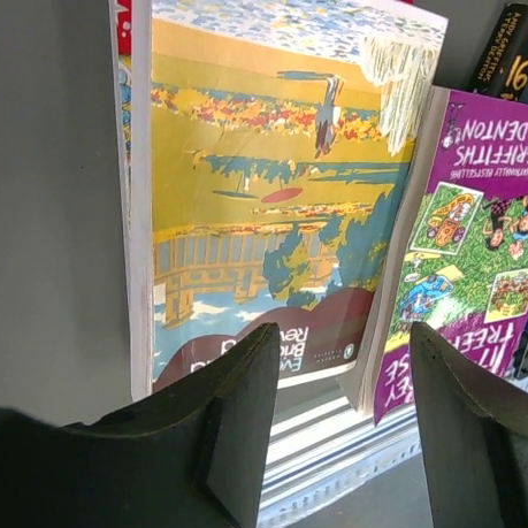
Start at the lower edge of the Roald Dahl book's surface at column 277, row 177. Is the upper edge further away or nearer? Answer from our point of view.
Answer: nearer
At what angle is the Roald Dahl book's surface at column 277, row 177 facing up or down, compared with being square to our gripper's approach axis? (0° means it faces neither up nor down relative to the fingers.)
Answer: up by 16°
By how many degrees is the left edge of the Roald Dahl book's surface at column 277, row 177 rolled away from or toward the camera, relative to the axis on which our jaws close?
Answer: toward by 34°
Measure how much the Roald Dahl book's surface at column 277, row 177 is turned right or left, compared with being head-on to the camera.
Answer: right by 27°
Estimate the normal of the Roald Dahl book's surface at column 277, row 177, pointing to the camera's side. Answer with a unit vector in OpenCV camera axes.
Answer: x=0.42, y=0.44, z=-0.79
